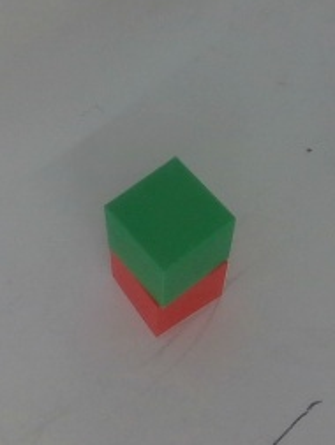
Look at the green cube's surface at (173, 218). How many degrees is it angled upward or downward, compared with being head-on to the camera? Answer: 26° upward
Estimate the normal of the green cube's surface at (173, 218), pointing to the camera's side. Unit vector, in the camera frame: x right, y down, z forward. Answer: (-0.02, -0.44, -0.90)
